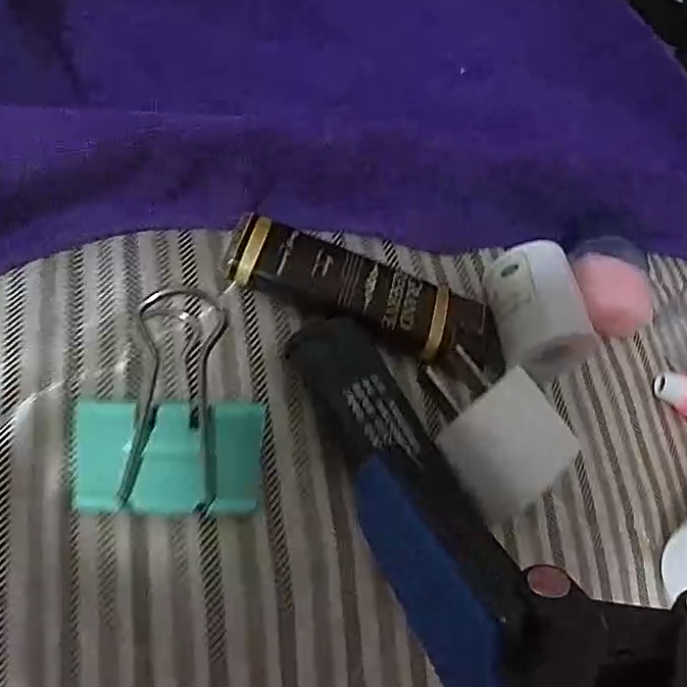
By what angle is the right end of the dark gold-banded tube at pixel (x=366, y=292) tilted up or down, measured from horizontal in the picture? 21° down
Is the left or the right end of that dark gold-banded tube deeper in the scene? right
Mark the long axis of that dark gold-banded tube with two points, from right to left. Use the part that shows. (x=500, y=345) and (x=230, y=241)
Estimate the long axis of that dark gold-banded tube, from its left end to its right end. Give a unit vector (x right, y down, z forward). x=0.92, y=0.35, z=0.15
